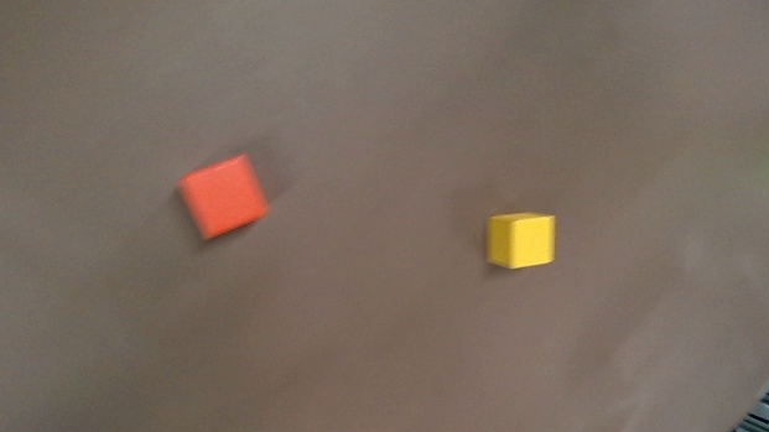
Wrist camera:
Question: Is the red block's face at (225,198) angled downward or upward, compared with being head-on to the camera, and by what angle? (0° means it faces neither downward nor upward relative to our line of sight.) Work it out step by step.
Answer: Normal (right, down, forward): x=0.35, y=0.03, z=-0.94
Result: 0 degrees

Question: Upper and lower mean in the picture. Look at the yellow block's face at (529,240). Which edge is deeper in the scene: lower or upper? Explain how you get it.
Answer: Normal (right, down, forward): x=0.29, y=0.08, z=-0.95
Result: lower

